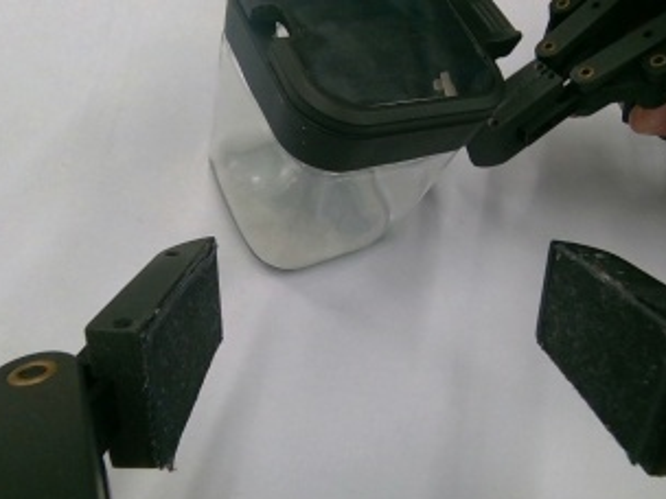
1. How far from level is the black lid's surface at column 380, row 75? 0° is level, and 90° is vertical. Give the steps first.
Normal (right, down, forward): (0.29, -0.41, -0.87)
Up: (0.28, -0.48, -0.83)
Result: 5 deg
